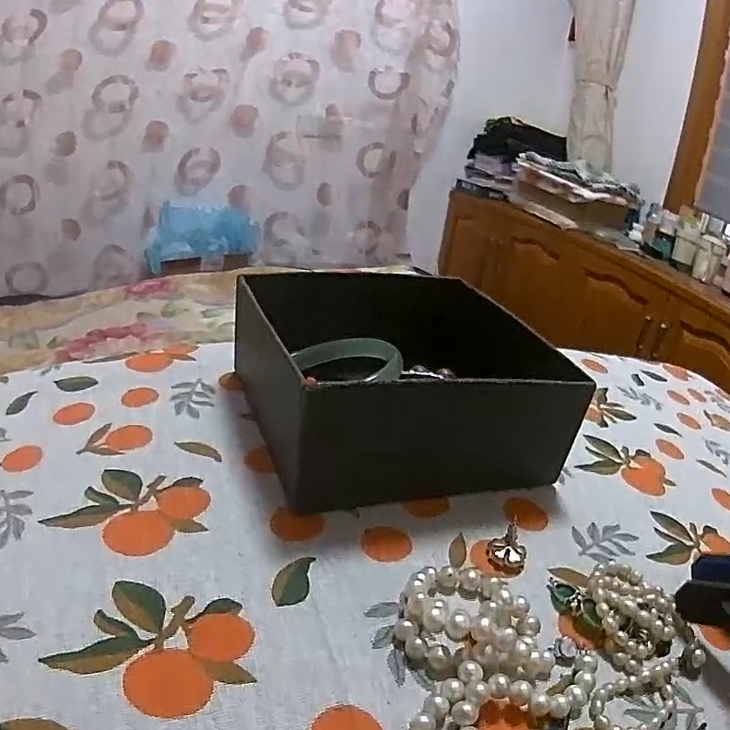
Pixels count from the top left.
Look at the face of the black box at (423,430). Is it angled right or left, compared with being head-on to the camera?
Right.
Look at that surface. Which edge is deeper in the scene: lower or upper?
Lower.
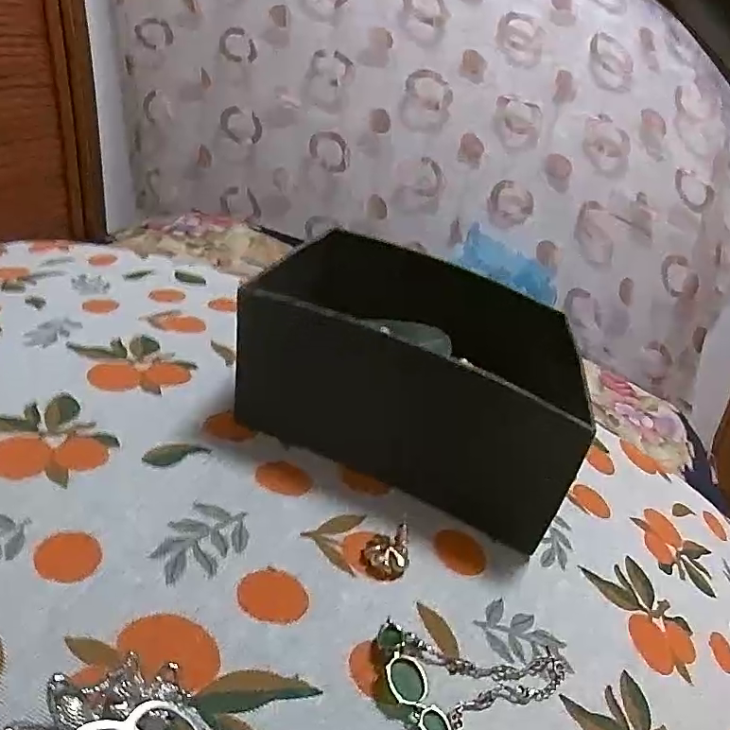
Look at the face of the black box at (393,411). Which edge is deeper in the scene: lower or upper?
Lower.
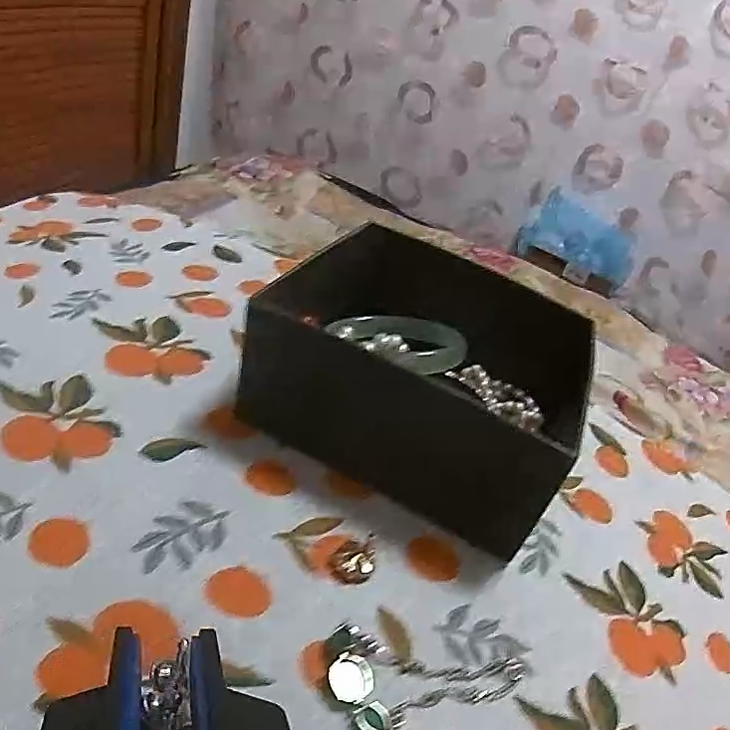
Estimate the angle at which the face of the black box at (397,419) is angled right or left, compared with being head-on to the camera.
23° left.
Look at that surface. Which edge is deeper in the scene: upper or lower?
Lower.
